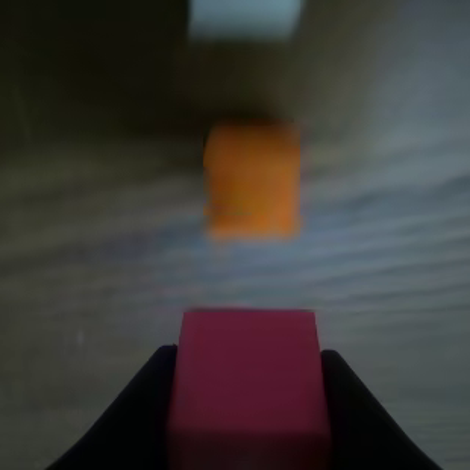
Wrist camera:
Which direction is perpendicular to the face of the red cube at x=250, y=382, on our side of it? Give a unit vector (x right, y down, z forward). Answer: (0.03, -0.79, -0.61)
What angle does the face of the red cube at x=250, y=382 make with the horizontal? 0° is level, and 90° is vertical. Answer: 81°.
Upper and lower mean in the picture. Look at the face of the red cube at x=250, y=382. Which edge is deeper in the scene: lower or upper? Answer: The upper edge.
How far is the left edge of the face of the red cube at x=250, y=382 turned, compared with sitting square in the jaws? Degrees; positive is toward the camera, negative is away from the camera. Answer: 4
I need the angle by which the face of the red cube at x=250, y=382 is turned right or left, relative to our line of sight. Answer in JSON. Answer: {"direction": "right", "degrees": 4}
